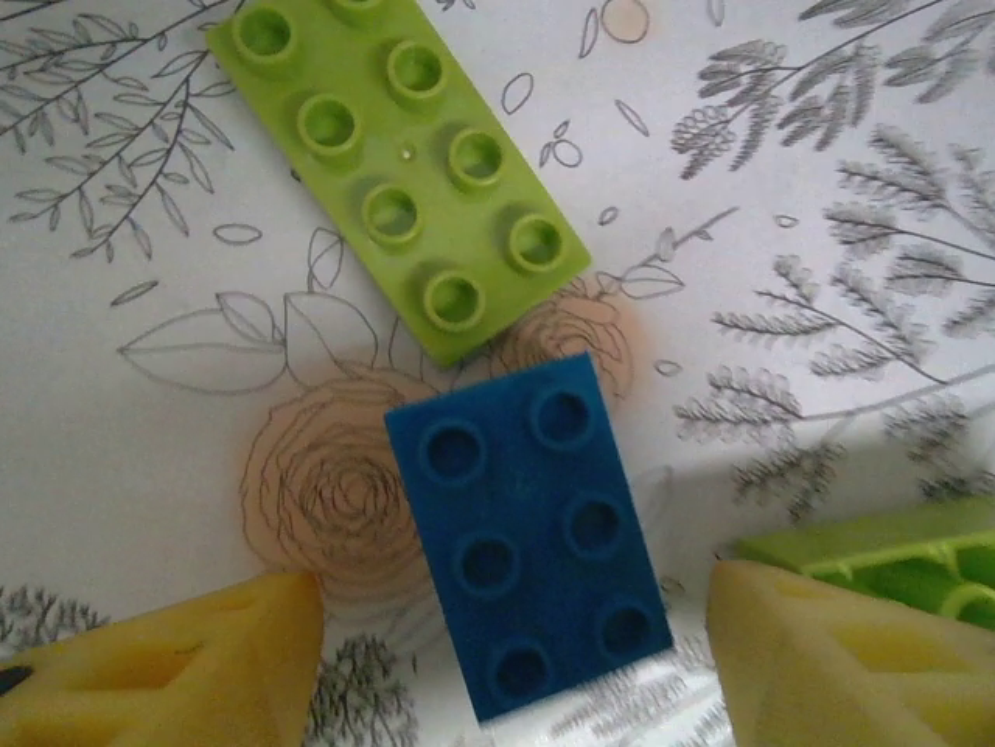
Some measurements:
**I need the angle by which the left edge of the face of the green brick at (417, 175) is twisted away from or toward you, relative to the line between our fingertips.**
7° toward

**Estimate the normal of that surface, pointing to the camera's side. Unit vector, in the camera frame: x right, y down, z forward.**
x=0.10, y=0.01, z=-1.00

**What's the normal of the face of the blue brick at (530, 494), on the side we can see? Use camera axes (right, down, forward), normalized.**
x=0.12, y=-0.07, z=-0.99

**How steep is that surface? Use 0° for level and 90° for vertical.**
3°

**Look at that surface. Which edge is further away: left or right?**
right

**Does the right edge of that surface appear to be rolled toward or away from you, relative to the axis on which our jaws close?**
away

